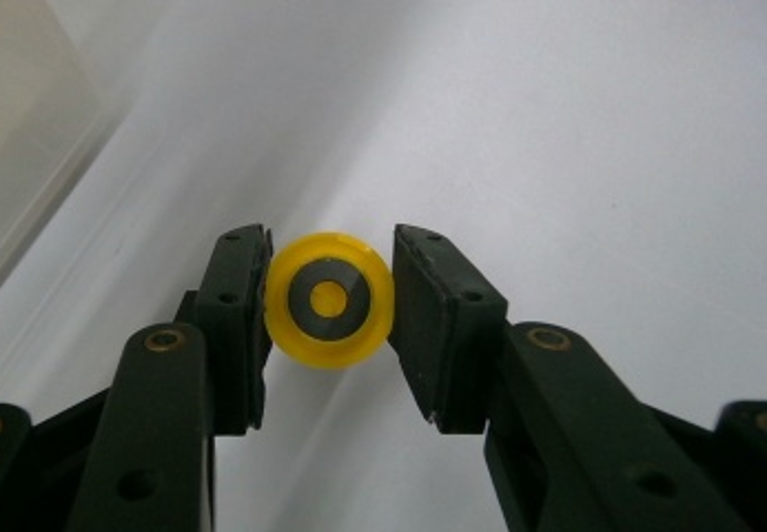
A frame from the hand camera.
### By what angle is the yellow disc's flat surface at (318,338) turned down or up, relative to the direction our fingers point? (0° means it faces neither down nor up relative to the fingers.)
17° up.

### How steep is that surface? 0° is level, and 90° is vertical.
13°.

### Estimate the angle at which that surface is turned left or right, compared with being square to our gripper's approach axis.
2° left.

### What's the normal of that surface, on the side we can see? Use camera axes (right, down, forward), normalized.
x=0.14, y=0.01, z=-0.99

